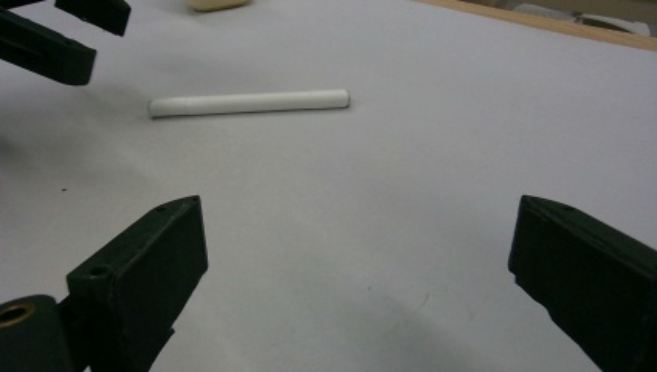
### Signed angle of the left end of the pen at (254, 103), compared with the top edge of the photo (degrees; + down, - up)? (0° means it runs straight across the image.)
3

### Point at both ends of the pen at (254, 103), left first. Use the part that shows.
(148, 108) and (349, 98)

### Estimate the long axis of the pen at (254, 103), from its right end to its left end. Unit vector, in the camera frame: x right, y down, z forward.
(-1.00, 0.04, 0.02)

